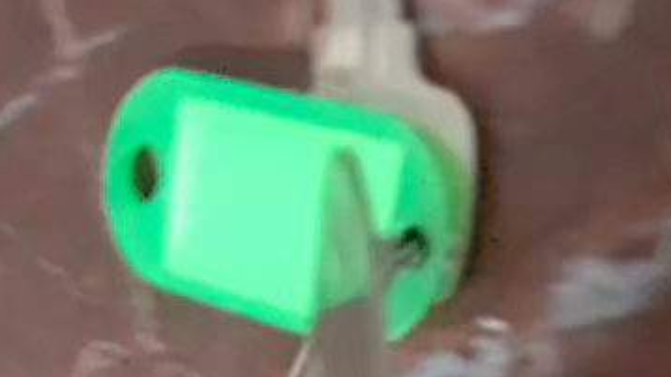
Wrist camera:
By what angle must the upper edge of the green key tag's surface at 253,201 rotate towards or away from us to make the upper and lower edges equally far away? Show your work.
Normal (right, down, forward): x=-0.51, y=-0.04, z=-0.86
Result: Turn it towards us by 2°.
